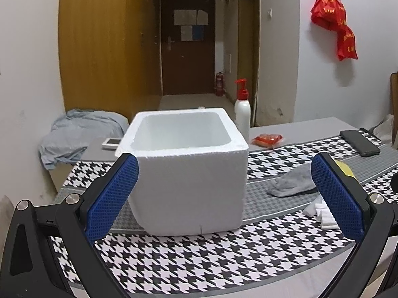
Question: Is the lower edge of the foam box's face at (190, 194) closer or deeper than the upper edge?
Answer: Deeper.

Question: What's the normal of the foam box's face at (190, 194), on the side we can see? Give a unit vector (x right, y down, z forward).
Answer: x=0.09, y=0.48, z=-0.87

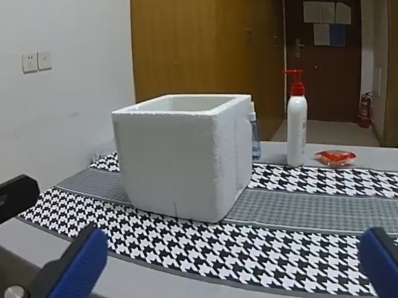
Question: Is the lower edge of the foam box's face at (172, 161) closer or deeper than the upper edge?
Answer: Deeper.

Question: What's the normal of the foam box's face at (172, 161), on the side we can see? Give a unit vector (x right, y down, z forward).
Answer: x=-0.41, y=0.31, z=-0.86

